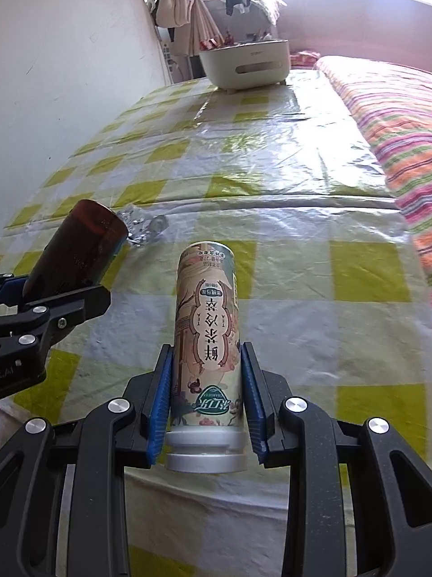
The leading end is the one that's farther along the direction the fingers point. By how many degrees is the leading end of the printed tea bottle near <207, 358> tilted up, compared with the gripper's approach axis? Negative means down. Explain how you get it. Ends: upper <206, 241>; lower <207, 473>
Axis, lower to upper (right, down, forward): (-0.02, -0.83, 0.56)
Fingers: (-0.04, -0.26, 0.96)
Result: 41
